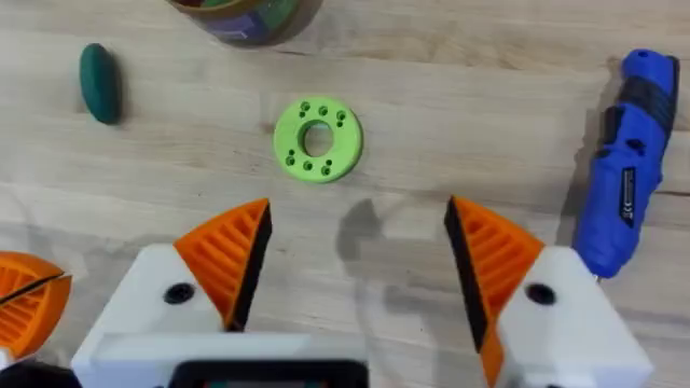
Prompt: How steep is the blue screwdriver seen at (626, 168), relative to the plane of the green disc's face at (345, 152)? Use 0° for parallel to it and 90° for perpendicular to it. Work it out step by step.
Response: Ends: upper (659, 50); lower (595, 276)
Axis, lower to upper (right, down, forward): x=0.32, y=-0.95, z=0.06
Other normal: x=-0.16, y=-0.04, z=-0.99
Result: 4 degrees

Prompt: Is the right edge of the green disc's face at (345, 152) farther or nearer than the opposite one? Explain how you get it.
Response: Normal (right, down, forward): x=-0.16, y=-0.04, z=-0.99
Result: Nearer

